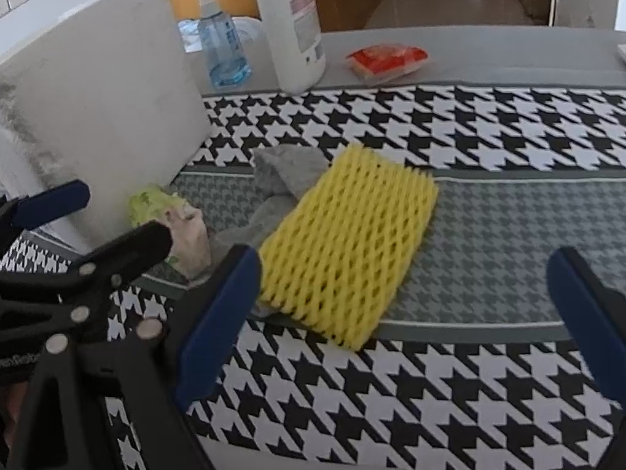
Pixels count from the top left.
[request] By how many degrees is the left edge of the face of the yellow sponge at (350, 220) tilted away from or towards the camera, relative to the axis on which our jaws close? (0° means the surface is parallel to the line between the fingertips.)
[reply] towards by 10 degrees
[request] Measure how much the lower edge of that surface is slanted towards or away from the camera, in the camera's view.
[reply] towards by 31 degrees
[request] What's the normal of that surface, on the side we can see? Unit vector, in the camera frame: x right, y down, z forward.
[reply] [-0.02, -0.49, -0.87]
